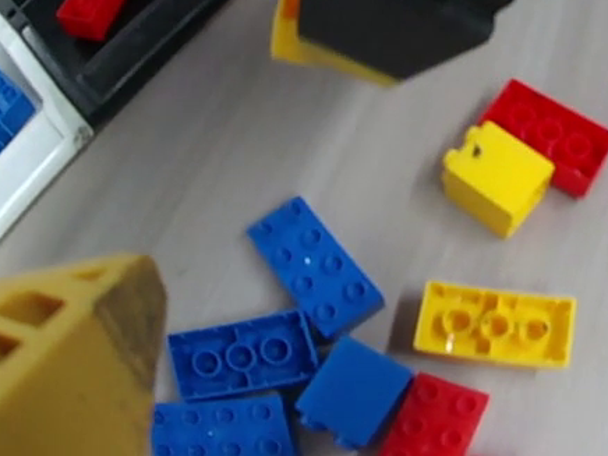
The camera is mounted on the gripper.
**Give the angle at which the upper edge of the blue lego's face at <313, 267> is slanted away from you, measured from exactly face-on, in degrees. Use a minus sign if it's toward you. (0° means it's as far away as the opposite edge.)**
19

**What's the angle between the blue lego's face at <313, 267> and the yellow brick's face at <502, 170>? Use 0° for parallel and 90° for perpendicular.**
5°

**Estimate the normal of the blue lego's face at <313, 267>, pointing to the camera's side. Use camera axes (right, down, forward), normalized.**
x=-0.16, y=-0.39, z=-0.91

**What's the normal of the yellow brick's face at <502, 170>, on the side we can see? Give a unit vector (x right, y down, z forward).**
x=-0.20, y=-0.31, z=-0.93

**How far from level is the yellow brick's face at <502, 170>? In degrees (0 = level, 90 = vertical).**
3°

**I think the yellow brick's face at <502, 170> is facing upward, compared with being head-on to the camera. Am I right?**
yes

